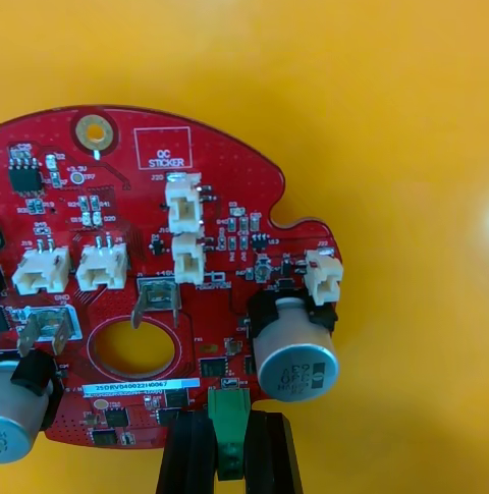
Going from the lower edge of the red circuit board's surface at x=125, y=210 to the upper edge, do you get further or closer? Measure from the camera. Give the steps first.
Normal (right, down, forward): (0.08, 0.49, -0.87)
Result: closer
